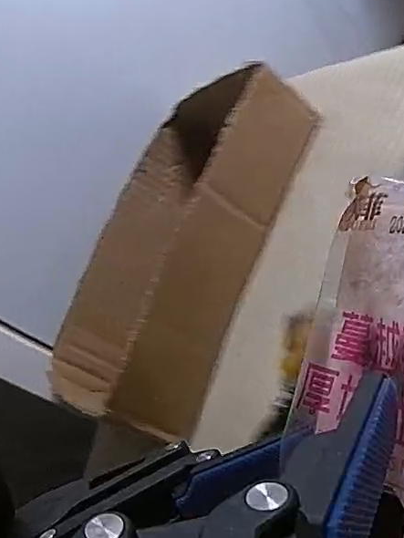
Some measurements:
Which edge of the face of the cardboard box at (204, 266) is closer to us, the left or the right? left
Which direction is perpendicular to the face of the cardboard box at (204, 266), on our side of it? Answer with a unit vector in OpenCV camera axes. x=0.54, y=0.03, z=-0.84
